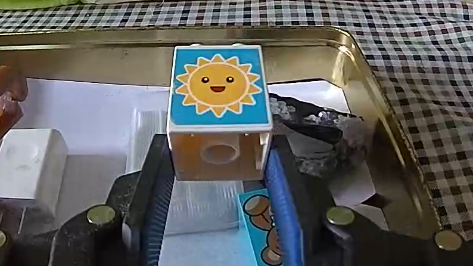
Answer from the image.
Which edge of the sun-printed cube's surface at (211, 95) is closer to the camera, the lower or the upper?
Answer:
lower
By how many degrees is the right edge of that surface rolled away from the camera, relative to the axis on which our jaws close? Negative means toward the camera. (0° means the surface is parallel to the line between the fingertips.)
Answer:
-1
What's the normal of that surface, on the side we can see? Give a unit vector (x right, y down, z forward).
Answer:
x=0.03, y=-0.55, z=-0.83
